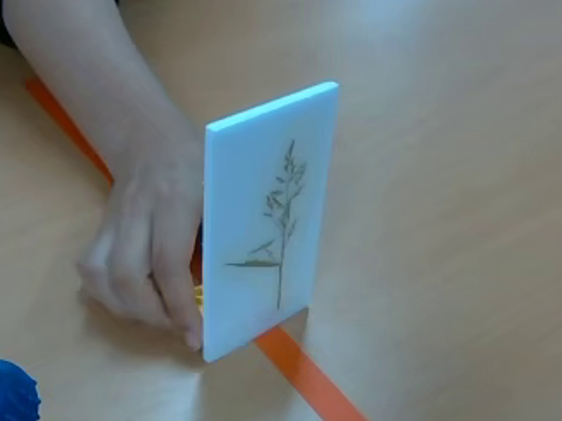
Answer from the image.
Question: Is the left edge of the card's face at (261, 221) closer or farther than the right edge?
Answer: closer

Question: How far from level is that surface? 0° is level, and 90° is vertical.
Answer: 85°

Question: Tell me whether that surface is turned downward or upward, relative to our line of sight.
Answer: down

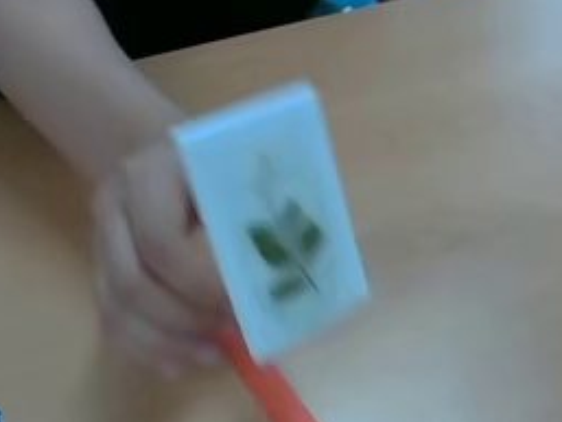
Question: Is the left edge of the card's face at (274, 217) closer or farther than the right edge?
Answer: closer

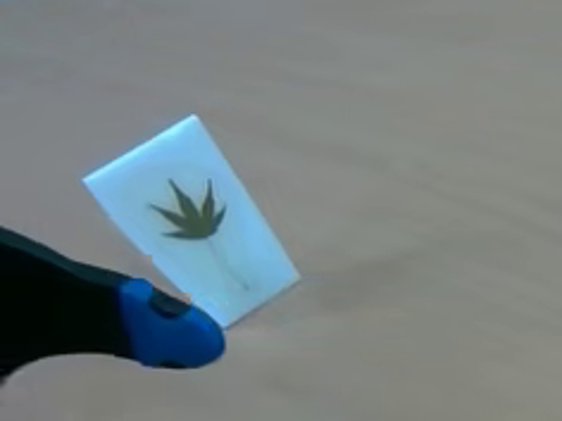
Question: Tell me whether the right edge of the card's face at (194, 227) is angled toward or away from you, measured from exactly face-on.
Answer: away

